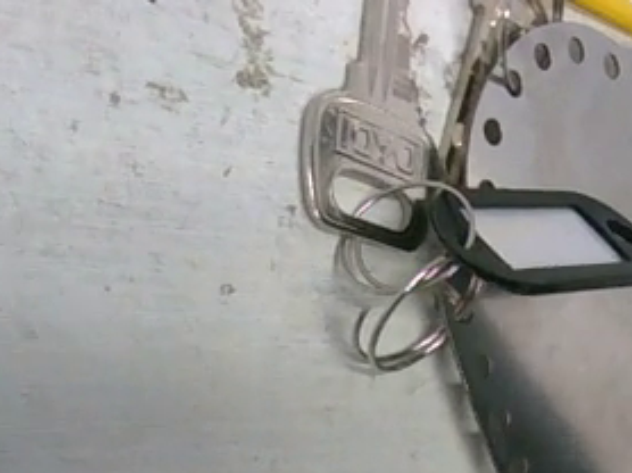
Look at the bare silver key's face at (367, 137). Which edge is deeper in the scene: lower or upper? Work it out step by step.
Normal (right, down, forward): [0.58, -0.11, -0.80]
Result: Upper
